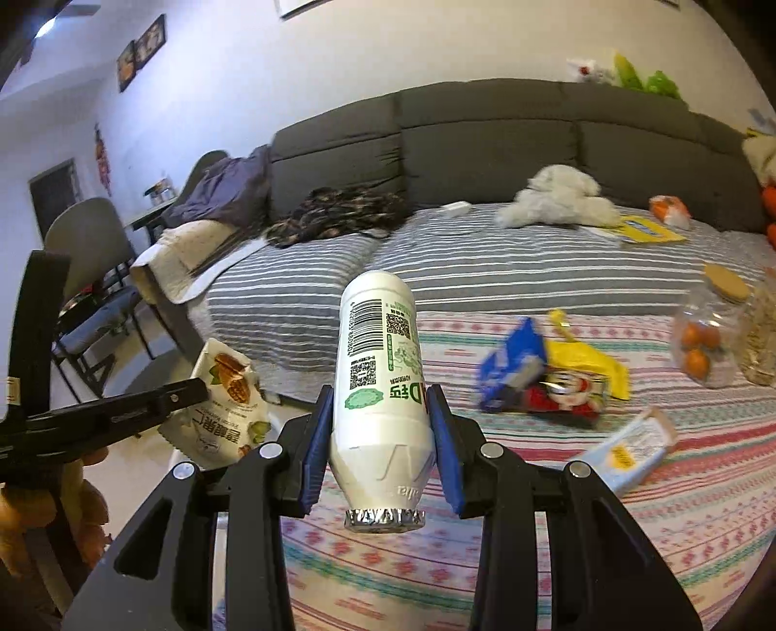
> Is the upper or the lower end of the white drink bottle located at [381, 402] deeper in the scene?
upper
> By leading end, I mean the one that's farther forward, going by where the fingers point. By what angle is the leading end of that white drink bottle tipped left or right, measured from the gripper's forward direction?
left by 3°
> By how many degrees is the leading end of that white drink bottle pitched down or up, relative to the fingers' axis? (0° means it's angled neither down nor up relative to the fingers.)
up by 33°
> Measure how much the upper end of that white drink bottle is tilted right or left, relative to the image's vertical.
left by 3°
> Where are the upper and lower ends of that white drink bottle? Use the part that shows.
[374, 270] and [388, 533]
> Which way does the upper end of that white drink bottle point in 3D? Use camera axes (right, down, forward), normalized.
[-0.06, -0.73, 0.68]
